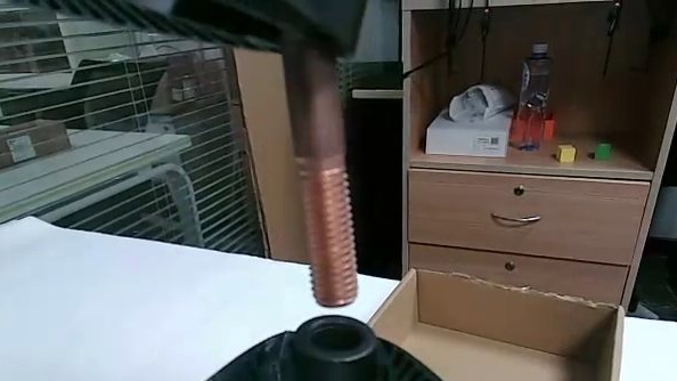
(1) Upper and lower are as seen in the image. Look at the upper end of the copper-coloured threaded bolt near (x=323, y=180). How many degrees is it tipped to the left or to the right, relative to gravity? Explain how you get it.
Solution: Ends: upper (x=309, y=41); lower (x=337, y=306)
Axis, lower to upper (right, down, forward): x=-0.08, y=-0.90, z=-0.43
Up: x=-0.06, y=-0.94, z=-0.32
Result: left by 2 deg
